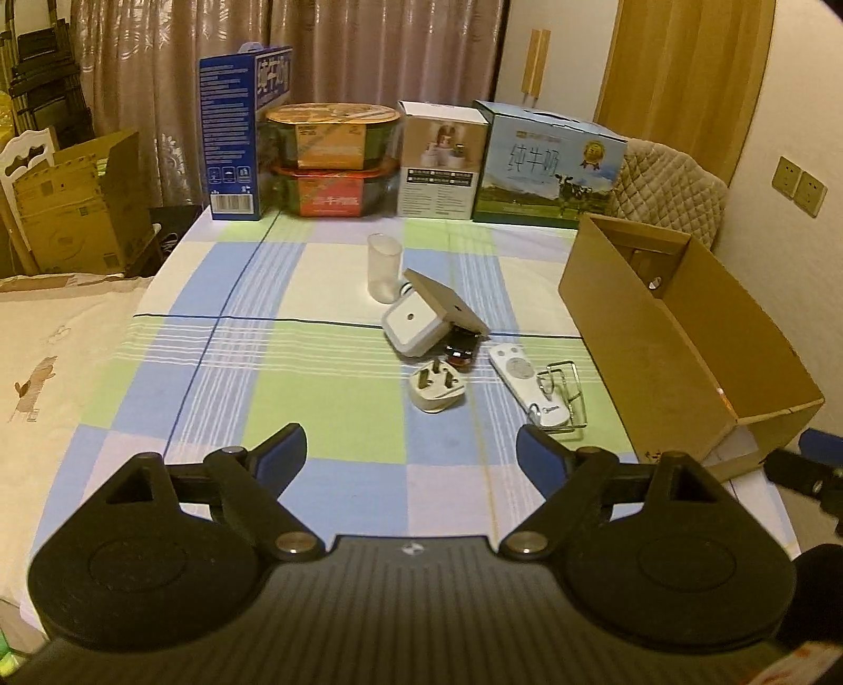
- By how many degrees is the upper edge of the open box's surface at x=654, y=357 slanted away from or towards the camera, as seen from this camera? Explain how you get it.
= Normal (right, down, forward): [-0.99, 0.01, -0.12]
Result: Towards by 3°
